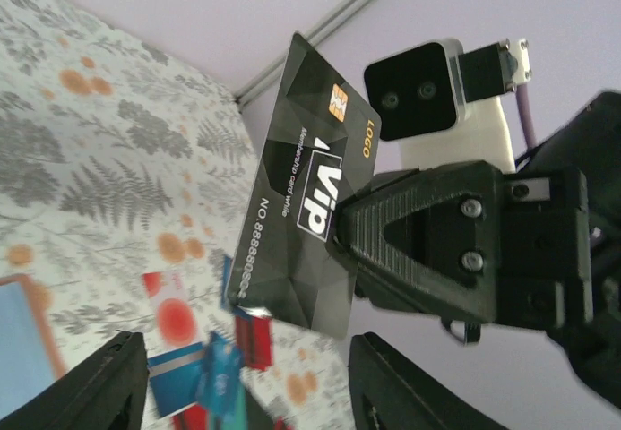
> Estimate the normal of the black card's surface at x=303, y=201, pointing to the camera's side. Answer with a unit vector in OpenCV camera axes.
[0.75, -0.06, -0.65]
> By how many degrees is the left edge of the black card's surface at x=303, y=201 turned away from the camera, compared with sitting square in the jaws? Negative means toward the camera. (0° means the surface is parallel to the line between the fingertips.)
-40
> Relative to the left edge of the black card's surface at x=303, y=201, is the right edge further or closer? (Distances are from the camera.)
Further
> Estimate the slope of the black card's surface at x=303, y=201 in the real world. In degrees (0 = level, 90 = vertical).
28°
